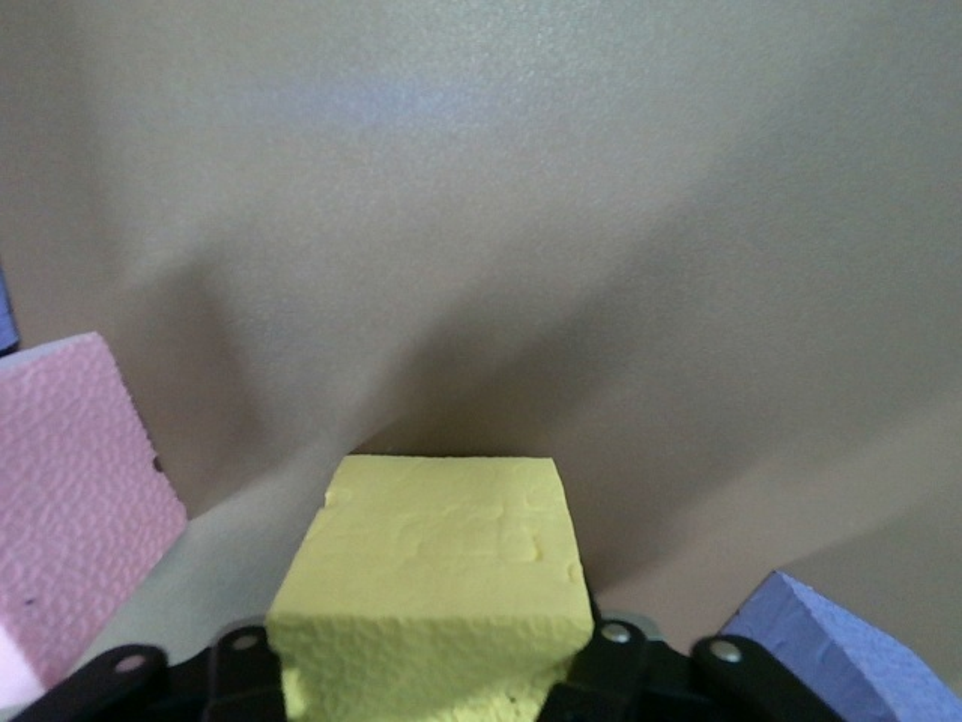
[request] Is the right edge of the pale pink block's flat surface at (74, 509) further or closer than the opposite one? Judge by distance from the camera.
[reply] further
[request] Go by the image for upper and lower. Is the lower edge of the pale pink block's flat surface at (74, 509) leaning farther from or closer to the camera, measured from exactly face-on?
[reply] closer
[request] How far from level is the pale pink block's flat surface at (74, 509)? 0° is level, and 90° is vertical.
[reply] 89°
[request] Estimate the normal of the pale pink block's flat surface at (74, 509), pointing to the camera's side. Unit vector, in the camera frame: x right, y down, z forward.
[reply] [0.97, -0.24, -0.07]
